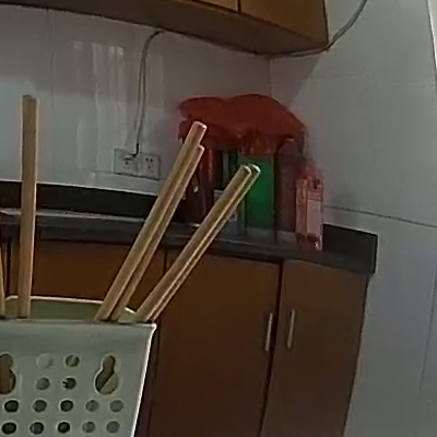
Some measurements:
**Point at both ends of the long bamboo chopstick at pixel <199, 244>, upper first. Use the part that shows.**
<254, 164> and <140, 322>

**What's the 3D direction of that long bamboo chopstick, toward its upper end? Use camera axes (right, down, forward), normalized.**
x=0.61, y=-0.79, z=-0.06

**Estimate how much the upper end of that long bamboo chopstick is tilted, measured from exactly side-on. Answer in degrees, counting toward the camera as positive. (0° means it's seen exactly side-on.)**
6

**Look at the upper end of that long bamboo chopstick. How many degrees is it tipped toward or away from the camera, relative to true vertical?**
toward by 5 deg

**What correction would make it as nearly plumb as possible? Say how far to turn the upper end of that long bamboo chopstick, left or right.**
turn it left by 31 deg

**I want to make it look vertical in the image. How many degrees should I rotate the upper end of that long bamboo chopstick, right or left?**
turn it left by 36 deg

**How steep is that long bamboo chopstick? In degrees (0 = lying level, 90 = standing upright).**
59 deg

